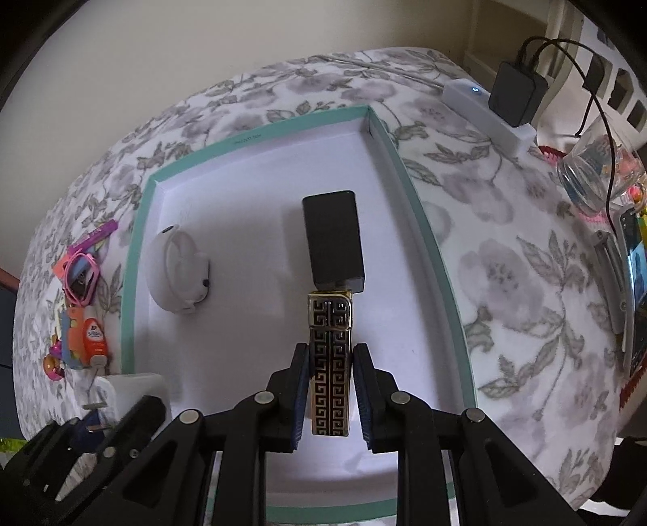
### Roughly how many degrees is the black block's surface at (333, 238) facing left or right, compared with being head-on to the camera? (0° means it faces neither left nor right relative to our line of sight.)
4° left.

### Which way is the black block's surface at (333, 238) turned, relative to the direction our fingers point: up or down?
Up.

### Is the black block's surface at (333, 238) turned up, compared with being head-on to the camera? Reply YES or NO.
YES

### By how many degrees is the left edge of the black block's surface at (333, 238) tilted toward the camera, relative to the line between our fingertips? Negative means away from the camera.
-5

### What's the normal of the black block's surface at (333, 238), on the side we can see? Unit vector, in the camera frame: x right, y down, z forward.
x=-0.11, y=-0.27, z=-0.96

